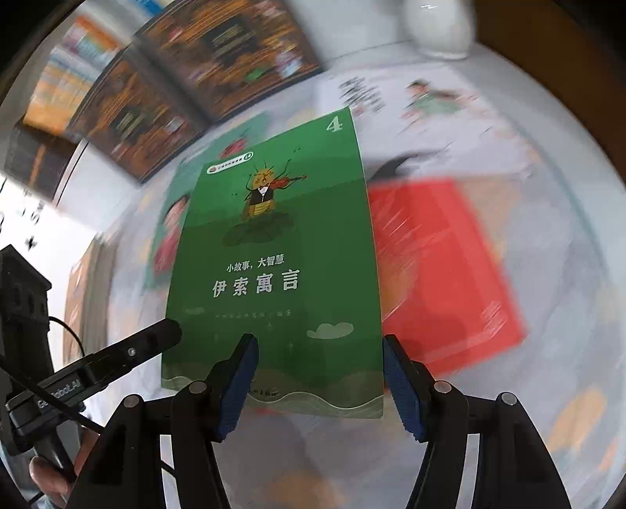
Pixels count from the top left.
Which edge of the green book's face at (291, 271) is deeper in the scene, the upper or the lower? The upper edge
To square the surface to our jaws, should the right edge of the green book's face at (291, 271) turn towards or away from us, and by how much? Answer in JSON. {"turn": "away", "degrees": 21}
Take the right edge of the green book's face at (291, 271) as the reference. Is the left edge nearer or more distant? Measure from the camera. More distant
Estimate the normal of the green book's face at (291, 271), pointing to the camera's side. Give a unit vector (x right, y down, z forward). [-0.36, -0.38, -0.85]
